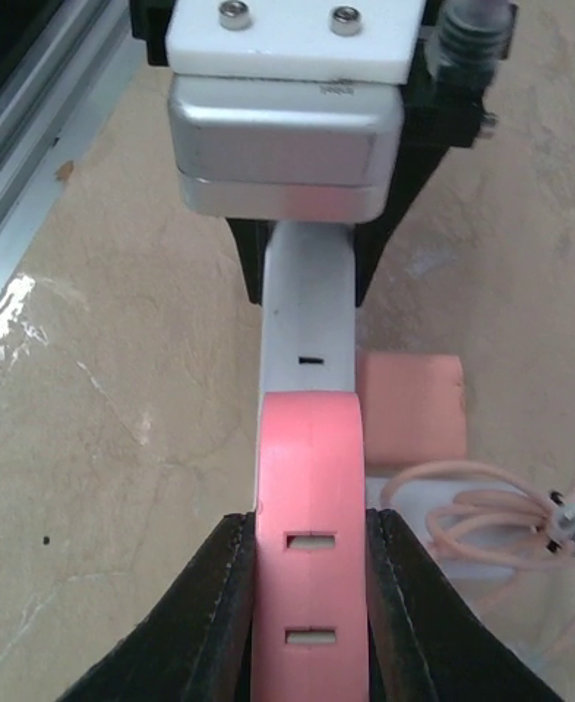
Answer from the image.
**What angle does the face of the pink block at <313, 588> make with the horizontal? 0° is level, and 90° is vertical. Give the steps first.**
Normal (right, down, forward): (0.00, -0.25, -0.97)
Up: (0.24, -0.33, -0.91)
Result: 15°.

